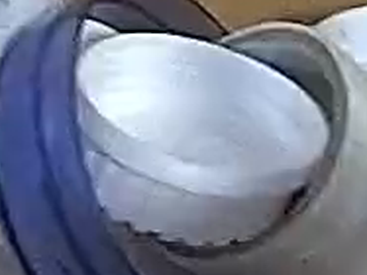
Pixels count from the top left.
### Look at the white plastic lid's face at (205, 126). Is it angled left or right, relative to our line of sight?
Right.

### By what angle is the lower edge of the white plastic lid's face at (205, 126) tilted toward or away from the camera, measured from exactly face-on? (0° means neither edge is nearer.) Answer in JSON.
{"direction": "toward", "degrees": 31}

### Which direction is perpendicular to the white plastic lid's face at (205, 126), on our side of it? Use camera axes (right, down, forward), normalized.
x=0.23, y=-0.49, z=-0.84

